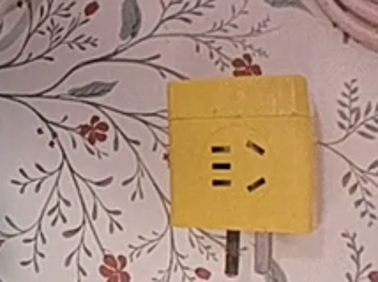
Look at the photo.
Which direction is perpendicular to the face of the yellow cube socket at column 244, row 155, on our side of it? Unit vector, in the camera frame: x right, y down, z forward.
(-0.26, -0.09, -0.96)
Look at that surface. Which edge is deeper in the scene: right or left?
The left edge.
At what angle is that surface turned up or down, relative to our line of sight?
Up by 4°.
